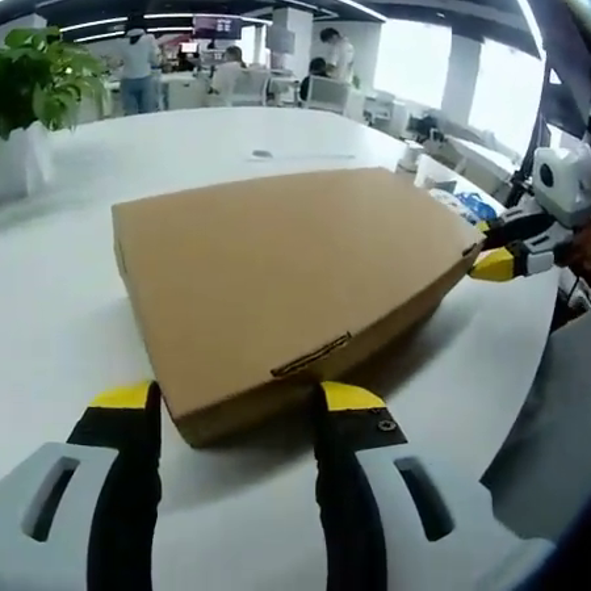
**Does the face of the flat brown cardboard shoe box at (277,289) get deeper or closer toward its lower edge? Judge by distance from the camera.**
Closer.

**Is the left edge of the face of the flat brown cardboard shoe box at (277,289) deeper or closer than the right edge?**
Closer.

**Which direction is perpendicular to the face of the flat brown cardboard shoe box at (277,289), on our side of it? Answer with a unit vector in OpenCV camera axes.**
(0.20, -0.66, -0.73)

